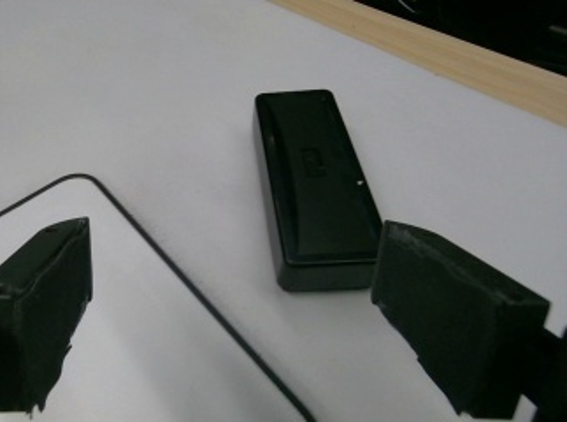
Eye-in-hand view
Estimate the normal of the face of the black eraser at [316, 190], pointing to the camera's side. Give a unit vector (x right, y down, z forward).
x=0.12, y=-0.59, z=-0.80
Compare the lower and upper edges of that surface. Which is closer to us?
the lower edge
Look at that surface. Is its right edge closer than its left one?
no
